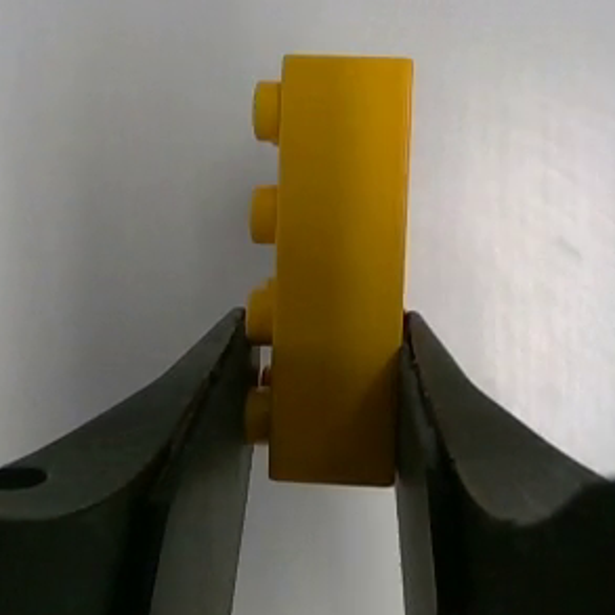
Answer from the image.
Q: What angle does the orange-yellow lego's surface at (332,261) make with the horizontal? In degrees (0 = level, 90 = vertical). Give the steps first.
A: Normal (right, down, forward): x=-0.13, y=0.11, z=-0.99
Up: x=-0.09, y=0.08, z=-0.99
Result: 3 degrees
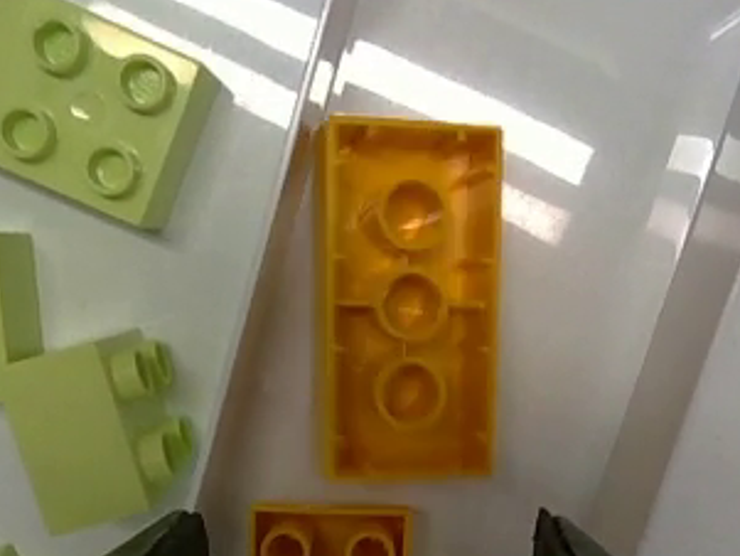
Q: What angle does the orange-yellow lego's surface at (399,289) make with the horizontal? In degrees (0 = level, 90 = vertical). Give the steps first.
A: Normal (right, down, forward): x=0.03, y=0.01, z=-1.00
Up: x=-0.01, y=0.03, z=-1.00
Result: 2 degrees
